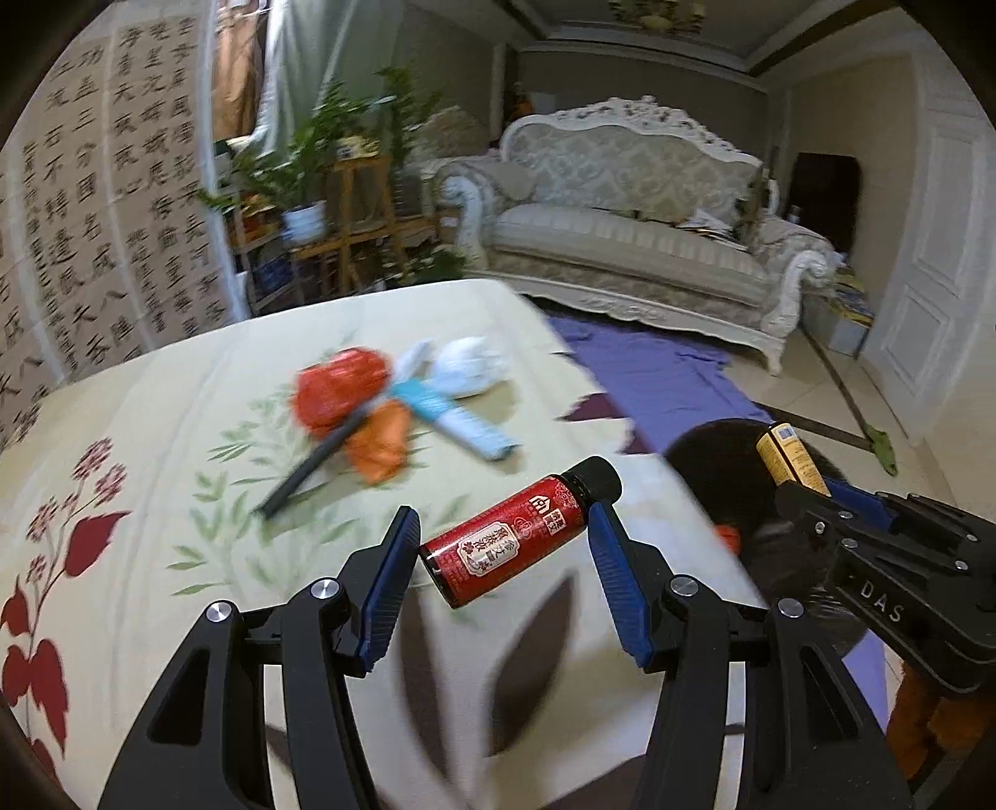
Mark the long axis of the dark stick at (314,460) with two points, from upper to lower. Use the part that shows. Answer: (369,406) and (261,516)
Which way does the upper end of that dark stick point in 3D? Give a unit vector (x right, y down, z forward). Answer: x=0.63, y=-0.65, z=0.42
